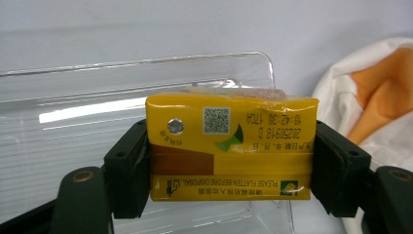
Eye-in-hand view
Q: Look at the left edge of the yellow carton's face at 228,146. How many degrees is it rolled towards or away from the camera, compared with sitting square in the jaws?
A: 0 degrees
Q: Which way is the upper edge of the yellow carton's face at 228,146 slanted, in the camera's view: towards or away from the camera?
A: towards
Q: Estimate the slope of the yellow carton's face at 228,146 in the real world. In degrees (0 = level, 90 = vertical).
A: 16 degrees
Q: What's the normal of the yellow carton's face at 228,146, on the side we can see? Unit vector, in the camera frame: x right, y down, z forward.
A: x=-0.01, y=0.19, z=-0.98
